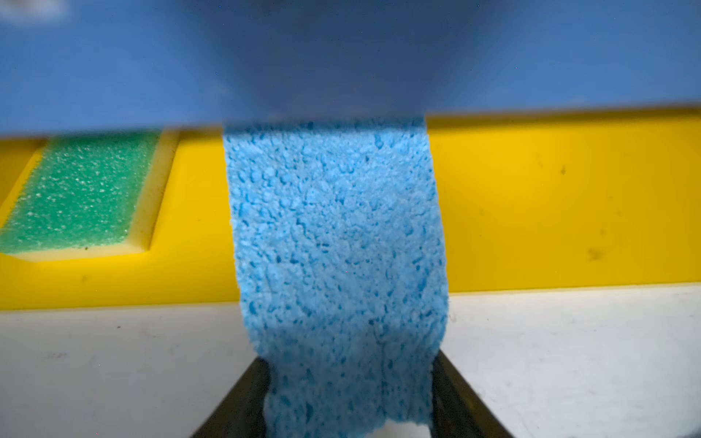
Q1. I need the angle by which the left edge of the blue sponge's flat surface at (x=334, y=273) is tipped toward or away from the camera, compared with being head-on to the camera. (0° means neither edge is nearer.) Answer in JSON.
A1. {"direction": "none", "degrees": 0}

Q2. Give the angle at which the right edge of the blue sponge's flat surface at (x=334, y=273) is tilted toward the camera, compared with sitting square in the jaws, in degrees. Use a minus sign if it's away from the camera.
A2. -2

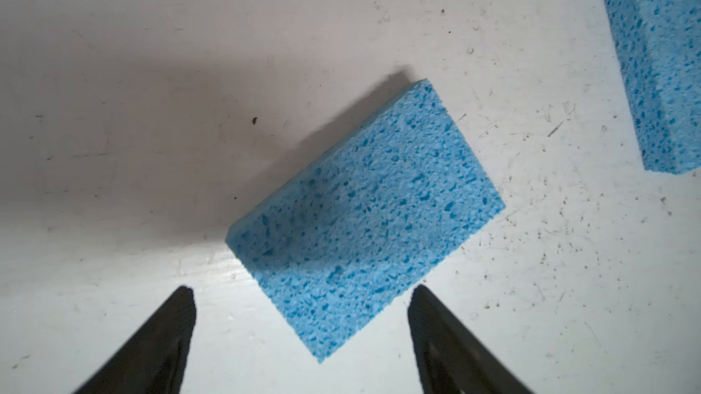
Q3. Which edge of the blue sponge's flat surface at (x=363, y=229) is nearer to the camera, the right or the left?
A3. Left

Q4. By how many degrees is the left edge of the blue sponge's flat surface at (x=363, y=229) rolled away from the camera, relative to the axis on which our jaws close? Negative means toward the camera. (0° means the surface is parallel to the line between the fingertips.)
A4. -6

